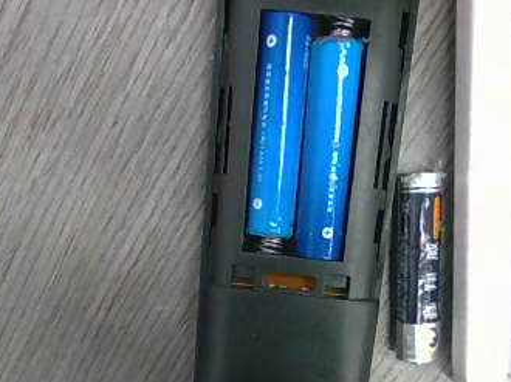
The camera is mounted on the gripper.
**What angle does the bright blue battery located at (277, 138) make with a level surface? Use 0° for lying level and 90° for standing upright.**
4°

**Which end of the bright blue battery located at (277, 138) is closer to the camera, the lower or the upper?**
Lower

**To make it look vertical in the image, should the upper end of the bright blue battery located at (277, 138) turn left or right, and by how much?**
Turn it left by 4°

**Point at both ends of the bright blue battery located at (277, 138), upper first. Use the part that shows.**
(287, 12) and (269, 251)

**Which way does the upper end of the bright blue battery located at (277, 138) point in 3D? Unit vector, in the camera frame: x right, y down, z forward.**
x=0.08, y=-0.99, z=0.08

